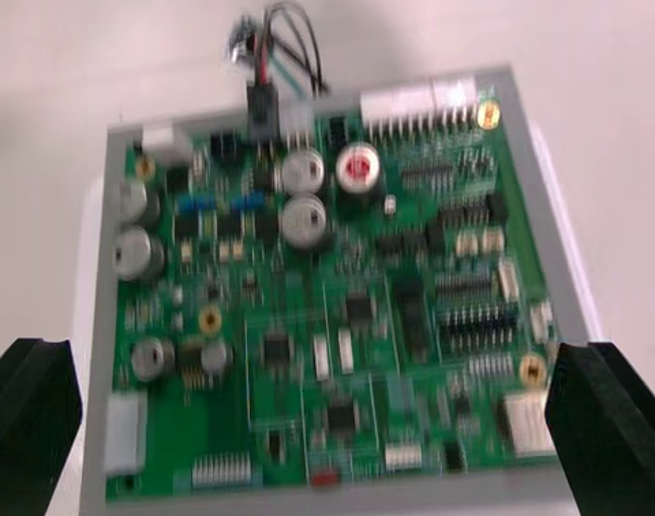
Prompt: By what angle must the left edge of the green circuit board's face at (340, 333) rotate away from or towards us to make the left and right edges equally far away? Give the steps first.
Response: Normal (right, down, forward): x=-0.16, y=-0.12, z=-0.98
Result: Turn it towards us by 8 degrees

